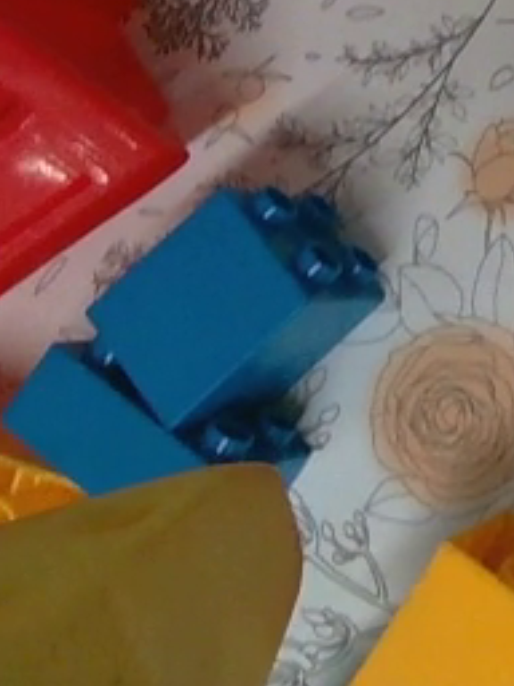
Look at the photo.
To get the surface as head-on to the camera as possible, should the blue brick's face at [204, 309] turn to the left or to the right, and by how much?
Turn it 36° right

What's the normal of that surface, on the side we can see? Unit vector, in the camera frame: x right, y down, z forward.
[-0.55, 0.01, -0.84]

